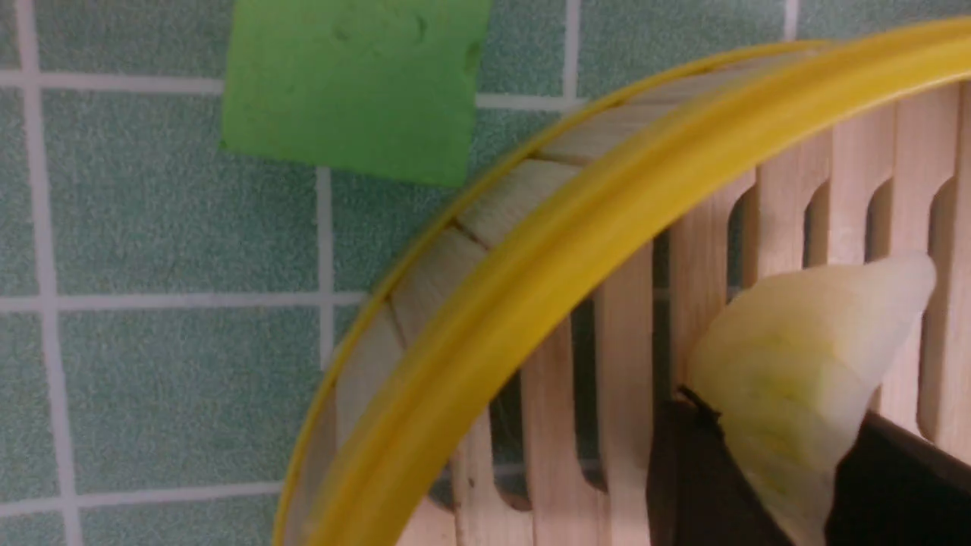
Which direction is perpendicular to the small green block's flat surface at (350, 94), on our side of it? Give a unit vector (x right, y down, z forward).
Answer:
x=0.18, y=0.12, z=-0.98
